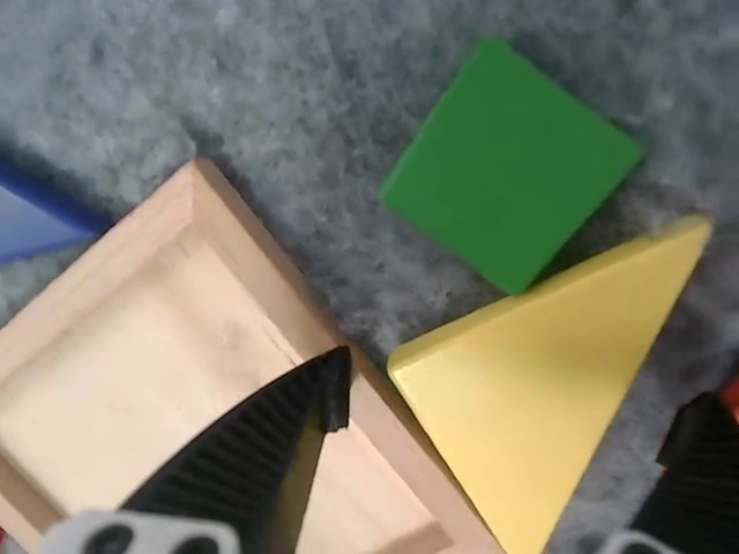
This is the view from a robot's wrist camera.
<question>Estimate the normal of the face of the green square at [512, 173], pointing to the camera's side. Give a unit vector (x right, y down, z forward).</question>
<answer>(-0.14, 0.35, -0.93)</answer>
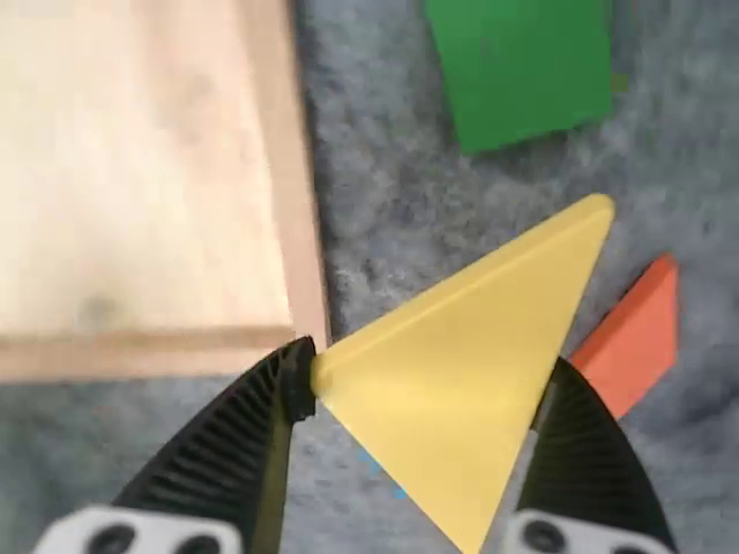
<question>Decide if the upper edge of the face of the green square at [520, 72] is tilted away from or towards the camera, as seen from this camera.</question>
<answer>towards the camera</answer>
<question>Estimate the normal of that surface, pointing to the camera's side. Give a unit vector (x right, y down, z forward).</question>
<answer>(-0.02, 0.52, -0.85)</answer>
